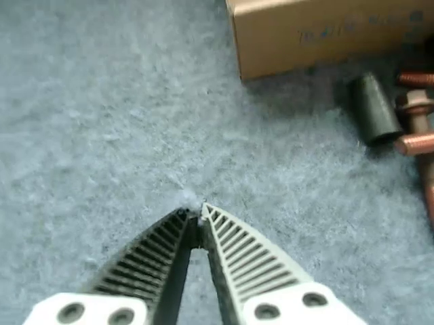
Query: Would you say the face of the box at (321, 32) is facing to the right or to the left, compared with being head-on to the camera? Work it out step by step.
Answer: Normal (right, down, forward): (0.13, 0.93, -0.34)
Result: Right
